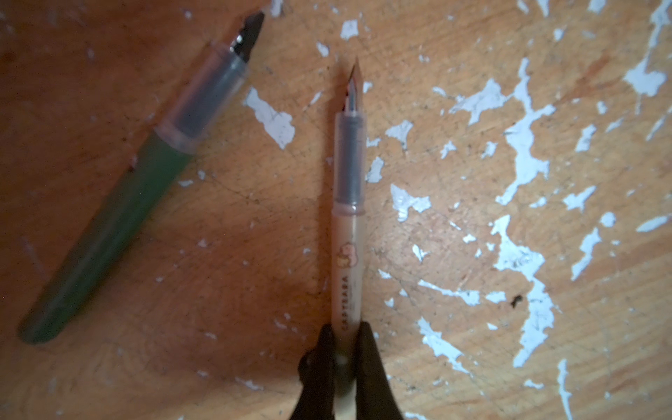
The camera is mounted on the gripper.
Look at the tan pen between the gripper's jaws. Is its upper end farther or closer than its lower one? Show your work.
Ends: upper [349, 61]; lower [345, 414]
Axis, lower to upper (right, down, forward): (0.00, -0.98, -0.19)
Result: closer
